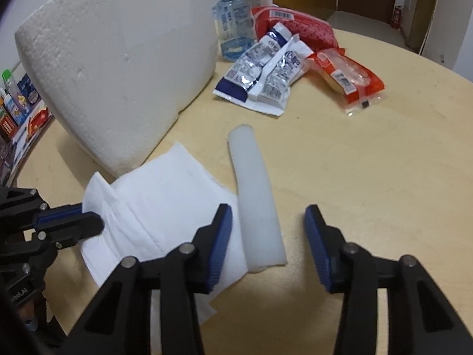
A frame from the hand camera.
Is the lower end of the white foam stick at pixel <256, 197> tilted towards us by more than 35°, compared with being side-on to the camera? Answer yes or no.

no

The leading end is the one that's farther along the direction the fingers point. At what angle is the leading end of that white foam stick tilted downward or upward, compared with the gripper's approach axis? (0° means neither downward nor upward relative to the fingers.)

44° upward

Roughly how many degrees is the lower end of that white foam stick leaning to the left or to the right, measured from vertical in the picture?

12° to the right

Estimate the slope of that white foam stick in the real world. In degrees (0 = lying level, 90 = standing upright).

5°

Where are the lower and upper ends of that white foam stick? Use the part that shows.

<272, 269> and <241, 125>

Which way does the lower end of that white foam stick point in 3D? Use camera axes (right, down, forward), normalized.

[0.15, 0.88, -0.45]

